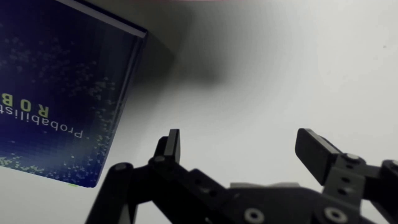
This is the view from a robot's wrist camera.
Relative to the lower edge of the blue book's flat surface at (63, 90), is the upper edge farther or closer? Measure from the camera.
closer
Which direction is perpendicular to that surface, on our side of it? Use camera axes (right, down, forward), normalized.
(0.04, 0.53, -0.85)
